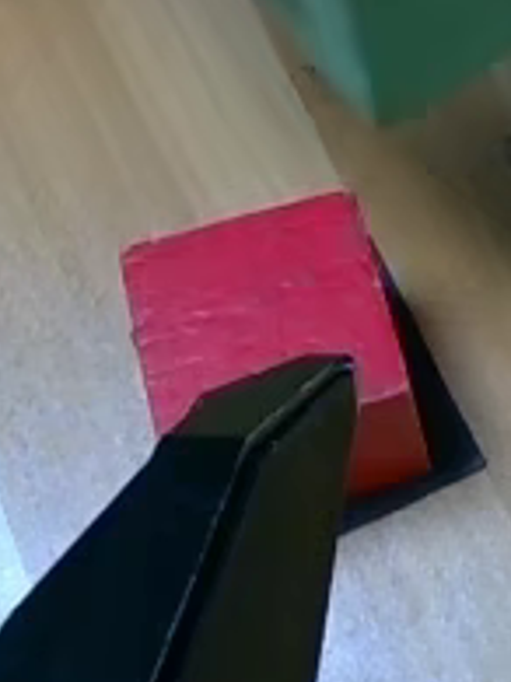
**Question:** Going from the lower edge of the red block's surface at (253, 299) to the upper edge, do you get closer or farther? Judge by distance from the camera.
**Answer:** Farther.

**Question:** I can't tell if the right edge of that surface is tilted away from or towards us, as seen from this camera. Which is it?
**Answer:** Towards us.

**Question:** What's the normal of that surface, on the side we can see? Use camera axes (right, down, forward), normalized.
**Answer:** x=-0.22, y=-0.42, z=-0.88

